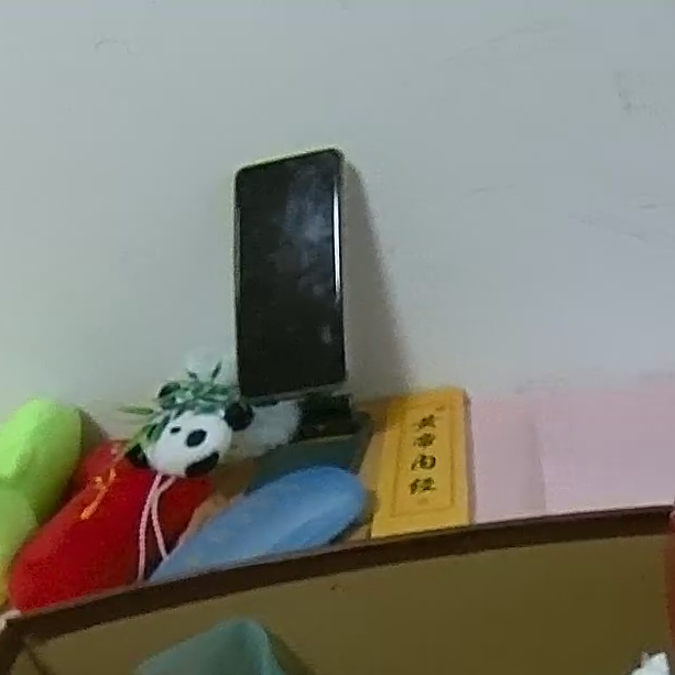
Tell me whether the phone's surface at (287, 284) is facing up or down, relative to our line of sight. Up
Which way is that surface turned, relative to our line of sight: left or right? Left
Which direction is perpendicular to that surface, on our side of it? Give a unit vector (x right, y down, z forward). [-0.24, -0.13, -0.96]
